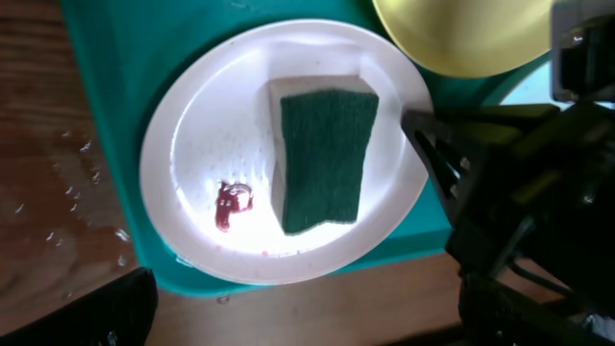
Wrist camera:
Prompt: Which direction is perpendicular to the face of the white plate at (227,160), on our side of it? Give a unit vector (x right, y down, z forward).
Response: [0.27, 0.52, -0.81]

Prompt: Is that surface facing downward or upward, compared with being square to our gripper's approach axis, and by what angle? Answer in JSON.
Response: {"direction": "down", "degrees": 7}

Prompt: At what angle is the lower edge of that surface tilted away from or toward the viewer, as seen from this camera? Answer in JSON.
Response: {"direction": "away", "degrees": 29}

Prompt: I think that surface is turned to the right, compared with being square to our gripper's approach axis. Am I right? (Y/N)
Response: Y

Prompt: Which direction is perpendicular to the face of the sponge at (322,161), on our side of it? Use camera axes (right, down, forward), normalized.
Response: [0.29, 0.50, -0.82]

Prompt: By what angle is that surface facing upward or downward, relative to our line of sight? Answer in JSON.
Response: {"direction": "down", "degrees": 30}

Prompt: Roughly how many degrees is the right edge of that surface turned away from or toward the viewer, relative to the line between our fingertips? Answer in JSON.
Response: {"direction": "away", "degrees": 17}

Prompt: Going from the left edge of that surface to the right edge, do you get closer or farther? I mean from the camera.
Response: farther

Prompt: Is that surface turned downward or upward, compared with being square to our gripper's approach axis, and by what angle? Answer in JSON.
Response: {"direction": "down", "degrees": 5}

